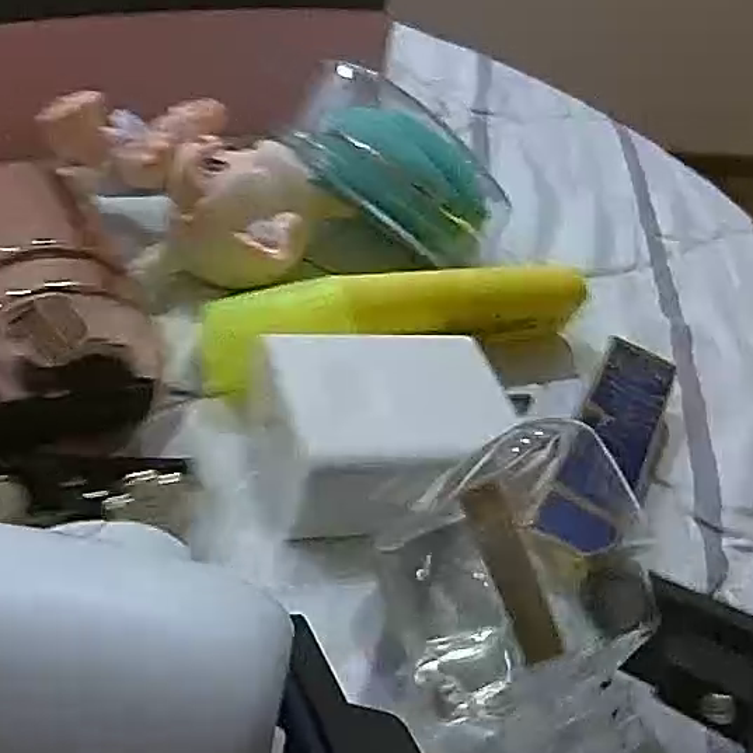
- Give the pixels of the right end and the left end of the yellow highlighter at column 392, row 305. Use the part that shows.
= column 586, row 298 and column 196, row 316
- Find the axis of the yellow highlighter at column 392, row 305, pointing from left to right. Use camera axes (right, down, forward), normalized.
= x=0.86, y=-0.08, z=0.50
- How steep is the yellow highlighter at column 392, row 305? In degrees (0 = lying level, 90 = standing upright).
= 3 degrees
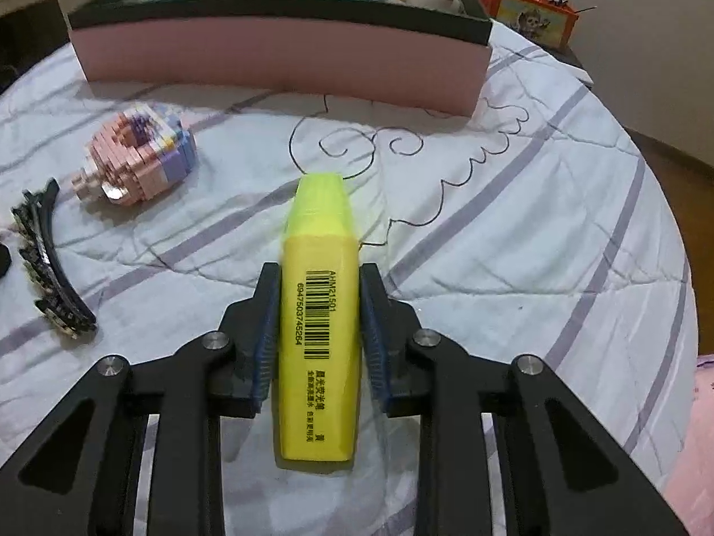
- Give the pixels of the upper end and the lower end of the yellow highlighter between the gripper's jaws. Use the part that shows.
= column 323, row 173 and column 317, row 461
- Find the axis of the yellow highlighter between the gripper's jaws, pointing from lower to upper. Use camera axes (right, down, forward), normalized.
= x=-0.03, y=-0.95, z=0.31
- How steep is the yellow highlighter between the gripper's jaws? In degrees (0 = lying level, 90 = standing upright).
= 9 degrees
